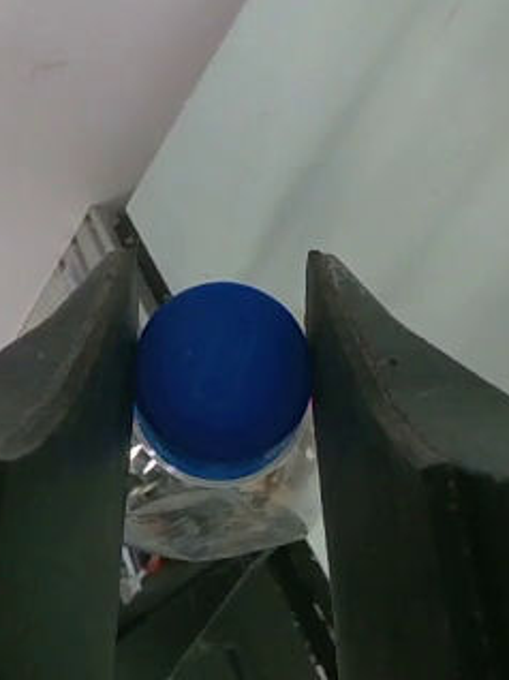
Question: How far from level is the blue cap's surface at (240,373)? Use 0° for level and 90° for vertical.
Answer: 51°

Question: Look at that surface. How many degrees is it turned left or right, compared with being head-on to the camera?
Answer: 1° right

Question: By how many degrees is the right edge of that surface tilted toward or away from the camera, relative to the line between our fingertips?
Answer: 1° away

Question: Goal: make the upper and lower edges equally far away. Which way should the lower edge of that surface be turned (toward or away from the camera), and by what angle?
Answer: Turn it 19° away from the camera

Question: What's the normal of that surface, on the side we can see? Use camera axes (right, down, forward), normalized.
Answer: x=0.03, y=-0.36, z=-0.93

